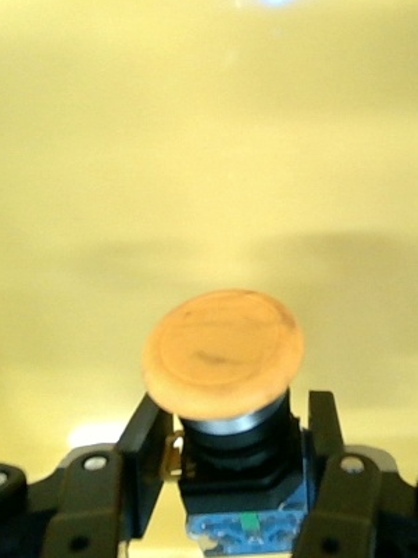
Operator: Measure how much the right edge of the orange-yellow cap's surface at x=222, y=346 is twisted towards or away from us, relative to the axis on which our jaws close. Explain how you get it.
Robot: Normal (right, down, forward): [-0.10, -0.75, -0.66]
Line between the fingertips: [0.99, -0.01, -0.12]
Result: 1 deg towards.
